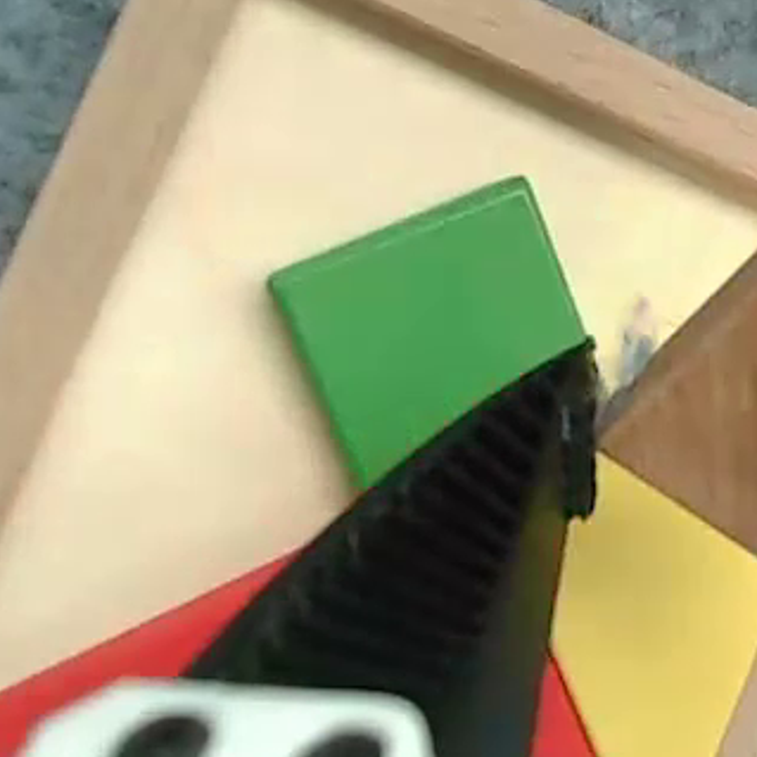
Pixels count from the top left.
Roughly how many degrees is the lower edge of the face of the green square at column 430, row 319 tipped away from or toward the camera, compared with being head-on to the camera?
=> 8 deg away
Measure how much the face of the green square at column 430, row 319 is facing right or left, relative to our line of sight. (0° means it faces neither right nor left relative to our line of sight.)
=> 6 deg right
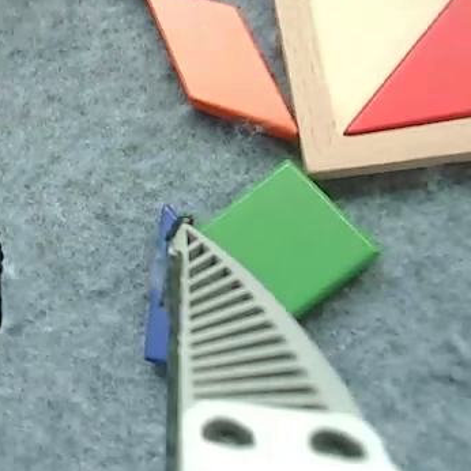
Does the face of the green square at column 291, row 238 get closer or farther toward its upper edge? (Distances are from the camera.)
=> farther
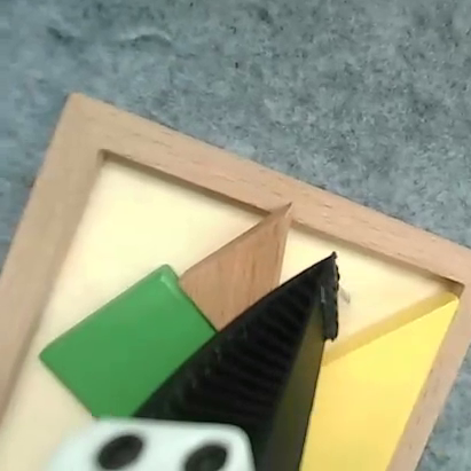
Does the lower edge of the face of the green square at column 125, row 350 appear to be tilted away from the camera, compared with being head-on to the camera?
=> yes
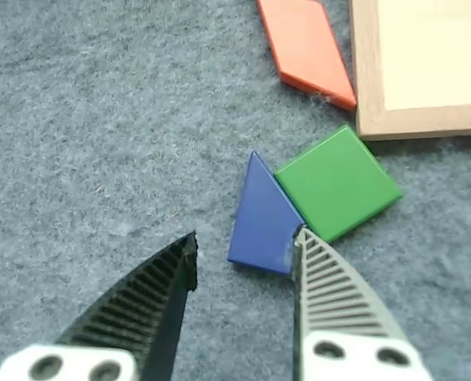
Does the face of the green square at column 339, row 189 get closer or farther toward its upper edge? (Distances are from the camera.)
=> farther
